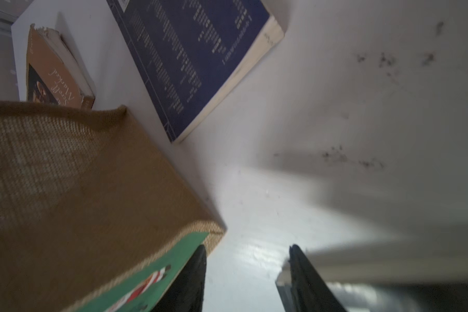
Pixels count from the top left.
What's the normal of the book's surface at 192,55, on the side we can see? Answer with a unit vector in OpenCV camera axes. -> [-0.62, 0.16, -0.76]
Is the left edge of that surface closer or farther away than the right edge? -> farther away
